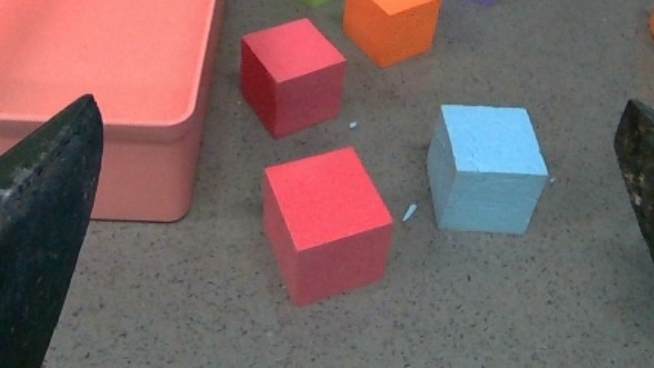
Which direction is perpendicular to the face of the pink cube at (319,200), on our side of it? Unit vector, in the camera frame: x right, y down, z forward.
[0.08, -0.62, -0.78]
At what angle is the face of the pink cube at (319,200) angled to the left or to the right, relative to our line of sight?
Right by 5°.
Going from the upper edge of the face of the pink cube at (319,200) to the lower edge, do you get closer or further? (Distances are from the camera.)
Closer.
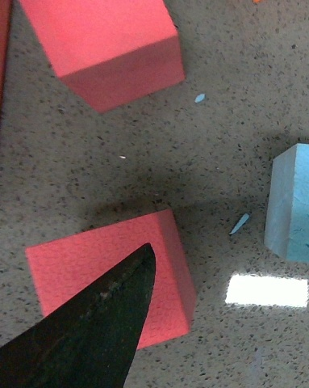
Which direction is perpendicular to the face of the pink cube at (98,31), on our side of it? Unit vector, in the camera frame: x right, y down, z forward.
[-0.14, -0.03, -0.99]
